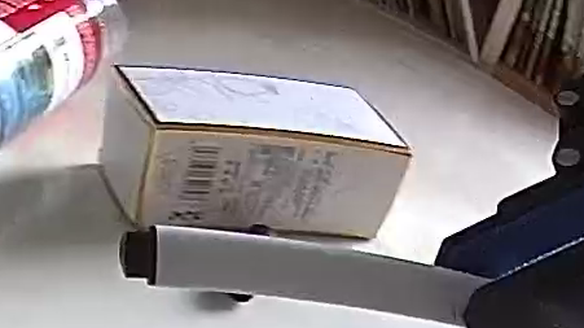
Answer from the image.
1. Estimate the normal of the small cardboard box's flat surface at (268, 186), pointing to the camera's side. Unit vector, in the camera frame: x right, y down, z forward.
x=0.50, y=0.52, z=-0.69
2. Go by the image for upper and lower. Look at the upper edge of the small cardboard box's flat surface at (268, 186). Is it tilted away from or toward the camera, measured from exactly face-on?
Toward
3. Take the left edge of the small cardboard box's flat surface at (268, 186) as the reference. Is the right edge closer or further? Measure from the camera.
Further
